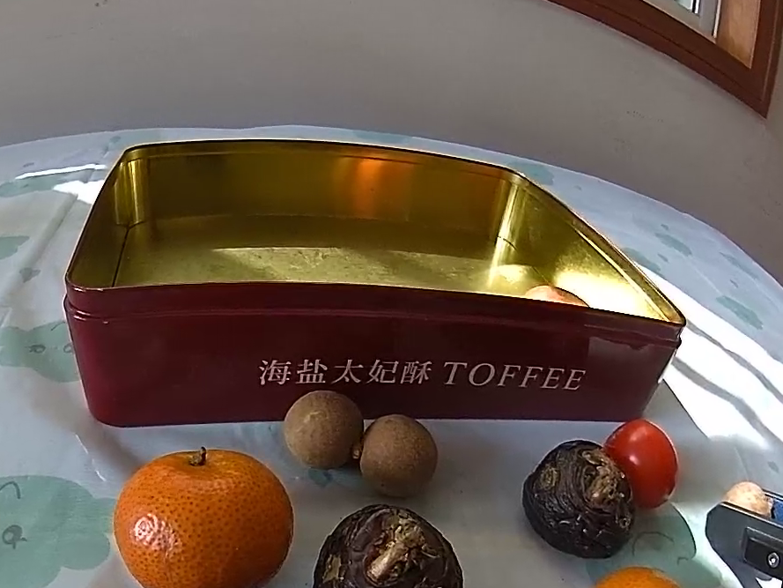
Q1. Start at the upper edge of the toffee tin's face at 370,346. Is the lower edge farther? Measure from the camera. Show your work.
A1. Normal (right, down, forward): [0.27, 0.48, -0.84]
Result: Yes

